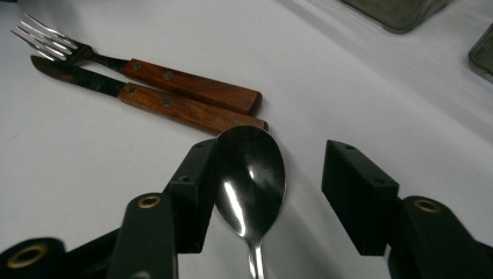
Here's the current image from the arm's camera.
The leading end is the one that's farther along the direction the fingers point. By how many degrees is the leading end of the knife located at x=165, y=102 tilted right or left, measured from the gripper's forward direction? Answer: Left by 64 deg.
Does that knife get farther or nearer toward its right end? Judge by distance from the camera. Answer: Nearer.
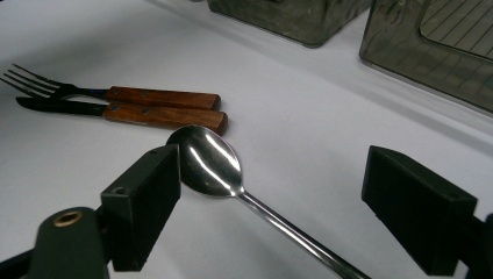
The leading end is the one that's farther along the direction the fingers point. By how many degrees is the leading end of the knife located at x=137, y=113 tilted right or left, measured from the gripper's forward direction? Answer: Left by 72 deg.
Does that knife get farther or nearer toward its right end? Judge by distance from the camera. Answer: Nearer.
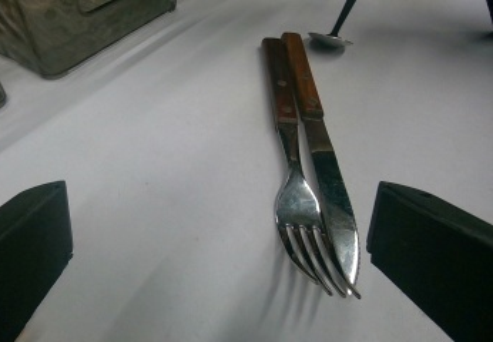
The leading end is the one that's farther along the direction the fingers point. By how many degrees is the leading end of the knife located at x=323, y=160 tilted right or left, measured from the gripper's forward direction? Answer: Right by 4 deg.
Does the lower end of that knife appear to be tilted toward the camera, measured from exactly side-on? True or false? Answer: True.
